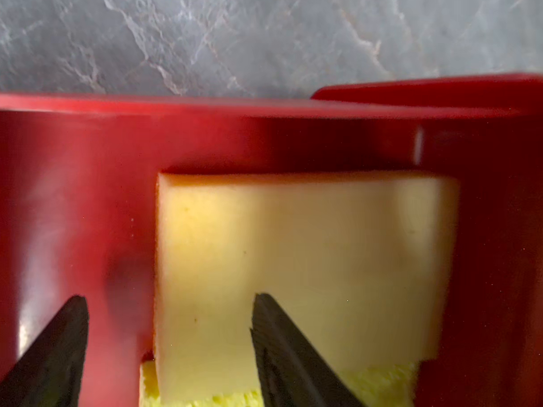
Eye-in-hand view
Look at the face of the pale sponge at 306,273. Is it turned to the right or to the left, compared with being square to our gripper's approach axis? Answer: Right.
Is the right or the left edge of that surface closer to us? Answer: The left edge.
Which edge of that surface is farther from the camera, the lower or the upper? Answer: The lower edge.
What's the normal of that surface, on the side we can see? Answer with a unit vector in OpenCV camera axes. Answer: (0.45, 0.28, -0.85)
